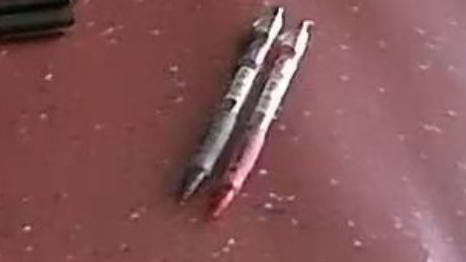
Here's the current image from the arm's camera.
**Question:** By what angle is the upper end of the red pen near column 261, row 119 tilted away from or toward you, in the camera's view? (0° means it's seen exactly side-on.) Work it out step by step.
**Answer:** Ends: upper column 303, row 18; lower column 213, row 218
Axis, lower to upper (right, down, forward): [0.37, -0.68, 0.63]
Result: 41 degrees away from me.

